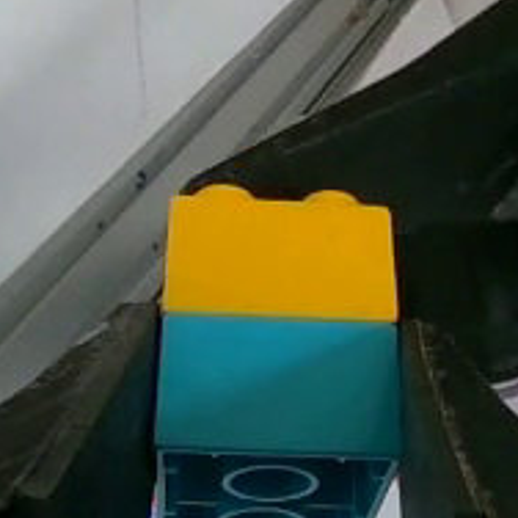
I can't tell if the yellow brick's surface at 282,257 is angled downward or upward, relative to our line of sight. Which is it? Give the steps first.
Normal (right, down, forward): [0.06, -0.56, -0.82]
Result: Upward
